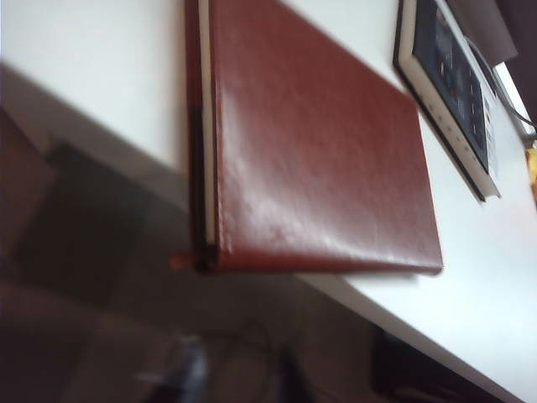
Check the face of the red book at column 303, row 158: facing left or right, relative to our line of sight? right
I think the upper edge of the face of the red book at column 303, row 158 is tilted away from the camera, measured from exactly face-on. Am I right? yes
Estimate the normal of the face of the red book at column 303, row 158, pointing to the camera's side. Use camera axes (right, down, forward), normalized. (0.70, -0.23, -0.67)
